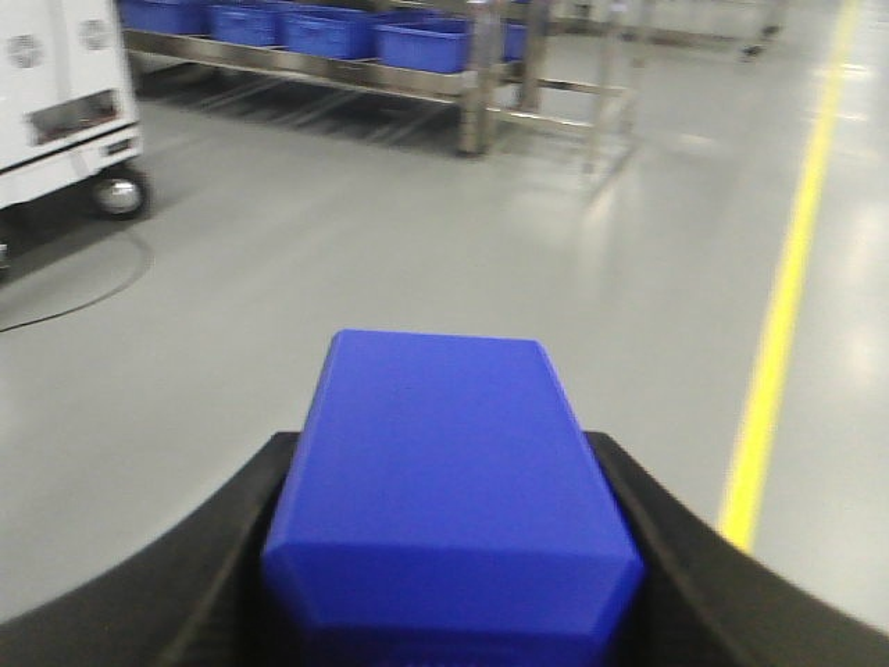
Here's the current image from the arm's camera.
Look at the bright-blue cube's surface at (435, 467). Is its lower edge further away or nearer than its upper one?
nearer
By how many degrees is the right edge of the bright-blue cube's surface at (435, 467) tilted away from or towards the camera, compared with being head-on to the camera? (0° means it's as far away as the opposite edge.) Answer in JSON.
{"direction": "away", "degrees": 8}
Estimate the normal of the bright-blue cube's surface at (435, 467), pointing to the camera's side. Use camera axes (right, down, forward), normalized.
[0.09, -0.89, -0.45]
